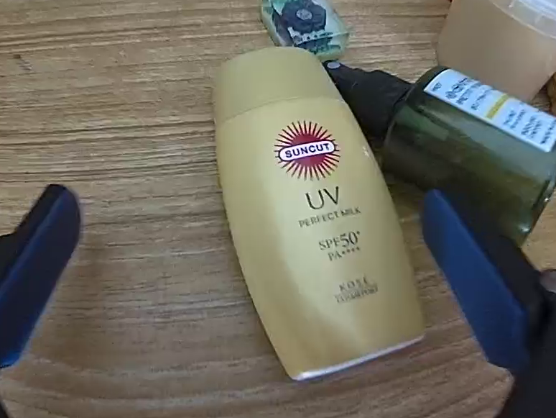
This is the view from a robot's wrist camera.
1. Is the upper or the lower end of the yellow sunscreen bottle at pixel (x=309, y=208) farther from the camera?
Upper.
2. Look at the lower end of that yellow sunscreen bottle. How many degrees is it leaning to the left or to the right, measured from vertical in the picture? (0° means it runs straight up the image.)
19° right.
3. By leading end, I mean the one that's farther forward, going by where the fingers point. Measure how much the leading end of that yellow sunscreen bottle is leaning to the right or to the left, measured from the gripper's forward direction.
18° left.
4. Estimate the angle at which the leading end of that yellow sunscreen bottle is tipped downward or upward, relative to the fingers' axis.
38° up.
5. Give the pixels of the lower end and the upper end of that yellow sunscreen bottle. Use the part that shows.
(x=362, y=365) and (x=253, y=49)
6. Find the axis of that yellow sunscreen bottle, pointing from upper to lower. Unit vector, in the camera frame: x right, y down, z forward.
[0.29, 0.91, -0.29]
